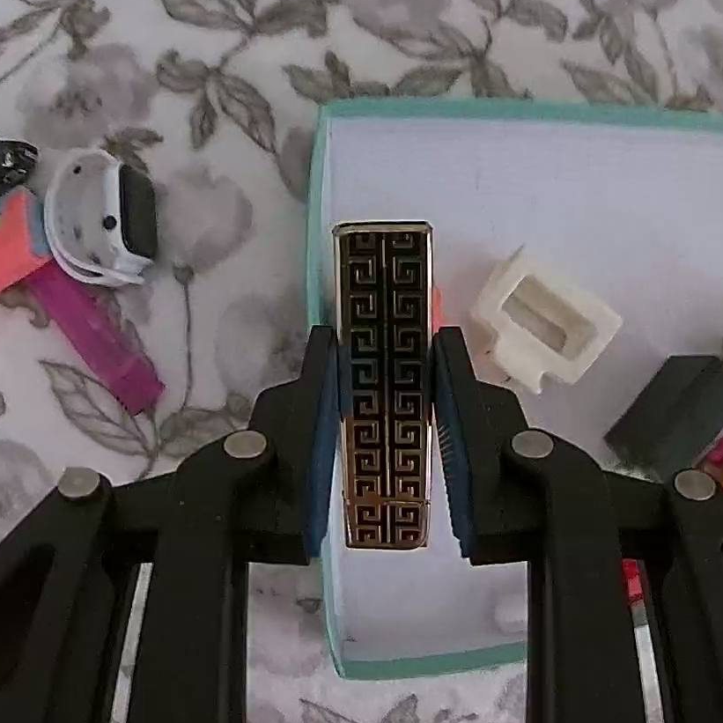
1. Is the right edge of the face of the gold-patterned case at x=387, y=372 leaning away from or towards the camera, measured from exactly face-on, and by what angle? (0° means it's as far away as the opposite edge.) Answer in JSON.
{"direction": "towards", "degrees": 1}
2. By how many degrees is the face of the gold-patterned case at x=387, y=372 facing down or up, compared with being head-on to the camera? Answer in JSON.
{"direction": "down", "degrees": 17}
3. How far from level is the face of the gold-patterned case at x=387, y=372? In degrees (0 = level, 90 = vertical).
17 degrees
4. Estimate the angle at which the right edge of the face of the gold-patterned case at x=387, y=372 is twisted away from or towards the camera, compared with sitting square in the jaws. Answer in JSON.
{"direction": "towards", "degrees": 3}
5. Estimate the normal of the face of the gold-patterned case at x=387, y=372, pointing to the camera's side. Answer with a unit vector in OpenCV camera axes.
[-0.07, 0.28, -0.96]
